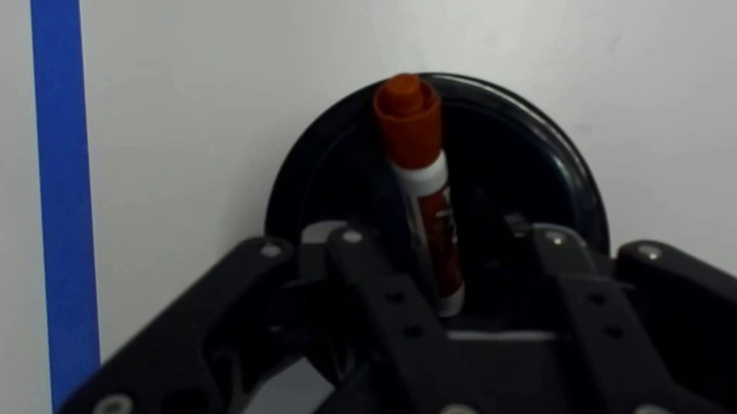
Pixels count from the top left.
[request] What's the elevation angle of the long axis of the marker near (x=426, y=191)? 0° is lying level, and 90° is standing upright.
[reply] 44 degrees
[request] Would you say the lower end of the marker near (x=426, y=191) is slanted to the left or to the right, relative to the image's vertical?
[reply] to the right
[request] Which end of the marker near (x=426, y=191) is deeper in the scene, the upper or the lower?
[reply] the lower end
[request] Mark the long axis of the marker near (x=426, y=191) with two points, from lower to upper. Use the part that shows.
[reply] (x=454, y=315) and (x=398, y=74)
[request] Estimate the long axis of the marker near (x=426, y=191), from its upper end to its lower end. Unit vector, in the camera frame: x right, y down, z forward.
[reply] (0.22, 0.65, 0.73)
